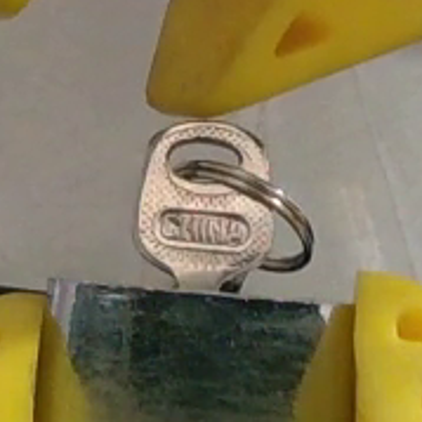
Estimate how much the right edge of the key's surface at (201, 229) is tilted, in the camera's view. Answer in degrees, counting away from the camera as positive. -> 4
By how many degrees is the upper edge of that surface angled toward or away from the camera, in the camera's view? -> 8 deg away from the camera
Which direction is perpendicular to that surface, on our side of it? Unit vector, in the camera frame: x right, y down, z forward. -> x=0.08, y=-0.16, z=-0.98
